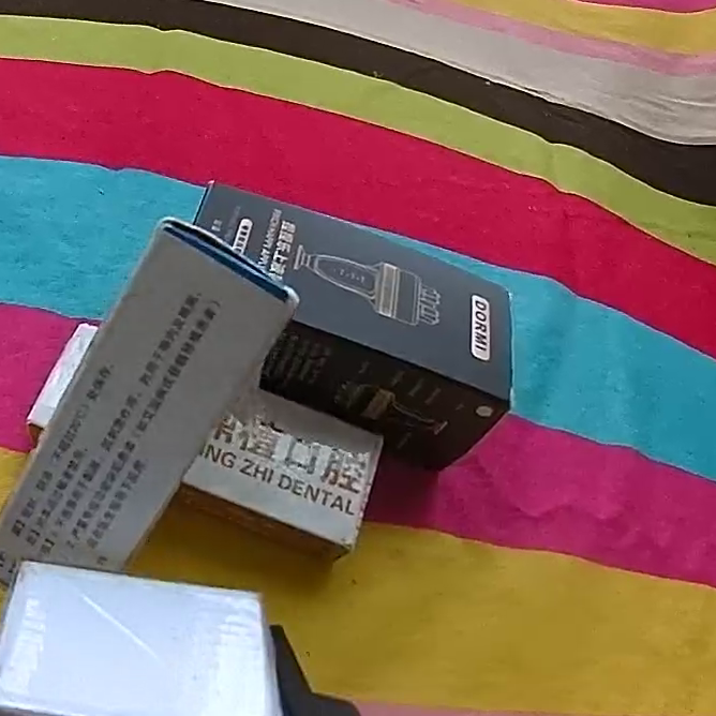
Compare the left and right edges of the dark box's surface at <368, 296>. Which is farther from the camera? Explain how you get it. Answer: Normal (right, down, forward): (0.35, -0.53, -0.77)
Result: Right
